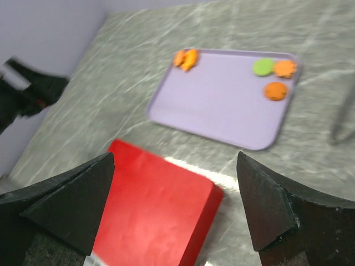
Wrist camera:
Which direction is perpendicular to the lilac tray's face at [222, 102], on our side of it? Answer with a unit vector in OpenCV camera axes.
[-0.43, -0.40, -0.81]

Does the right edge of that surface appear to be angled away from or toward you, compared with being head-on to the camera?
toward

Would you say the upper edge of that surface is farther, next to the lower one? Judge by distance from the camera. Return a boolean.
true

